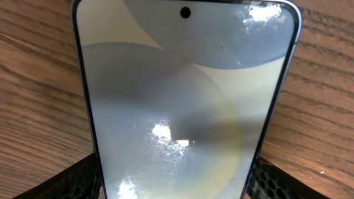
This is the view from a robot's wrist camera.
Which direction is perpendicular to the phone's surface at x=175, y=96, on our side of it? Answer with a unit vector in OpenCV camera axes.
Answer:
(-0.04, 0.43, -0.90)
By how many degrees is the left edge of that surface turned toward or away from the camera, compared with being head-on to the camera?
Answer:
away from the camera by 3°
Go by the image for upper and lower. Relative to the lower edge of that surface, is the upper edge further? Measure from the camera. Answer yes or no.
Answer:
no
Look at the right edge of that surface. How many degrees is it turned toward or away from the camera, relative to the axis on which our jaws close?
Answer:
toward the camera by 2°
